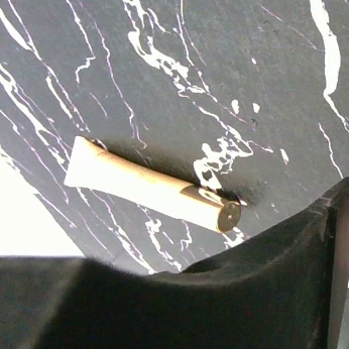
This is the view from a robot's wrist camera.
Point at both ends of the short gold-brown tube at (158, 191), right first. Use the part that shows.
(238, 221) and (63, 157)
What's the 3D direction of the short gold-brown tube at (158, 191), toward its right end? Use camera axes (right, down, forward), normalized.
(0.63, 0.25, -0.74)
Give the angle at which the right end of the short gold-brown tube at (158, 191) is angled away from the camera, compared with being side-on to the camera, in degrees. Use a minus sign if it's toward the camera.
-50
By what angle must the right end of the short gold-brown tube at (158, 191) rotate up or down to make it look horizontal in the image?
Turn it up by 20 deg
